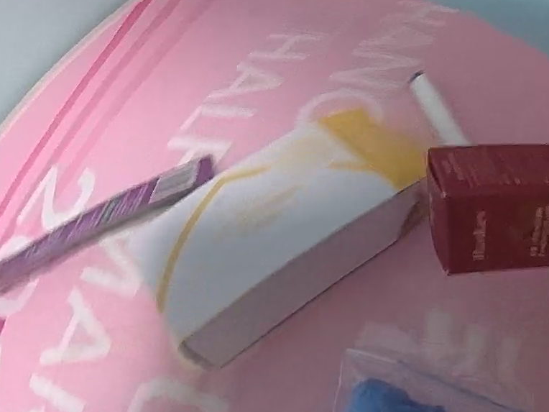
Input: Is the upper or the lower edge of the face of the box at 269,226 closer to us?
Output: Lower
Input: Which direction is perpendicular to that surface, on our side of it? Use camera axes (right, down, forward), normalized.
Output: [-0.24, -0.61, -0.75]
